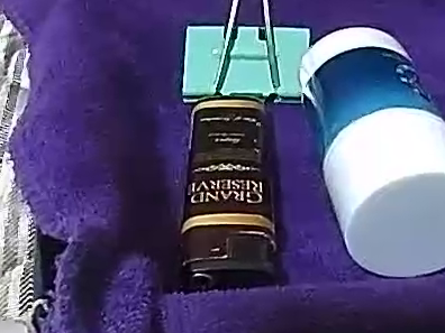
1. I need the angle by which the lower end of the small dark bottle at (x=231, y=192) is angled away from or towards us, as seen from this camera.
51 degrees towards us
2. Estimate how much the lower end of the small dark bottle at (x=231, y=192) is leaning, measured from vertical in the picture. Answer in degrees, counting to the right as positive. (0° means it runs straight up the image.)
-2
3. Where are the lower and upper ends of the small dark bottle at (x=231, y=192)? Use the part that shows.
(x=228, y=289) and (x=235, y=96)
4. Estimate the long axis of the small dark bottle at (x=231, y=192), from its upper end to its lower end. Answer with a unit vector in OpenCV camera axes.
[-0.02, 0.61, -0.79]
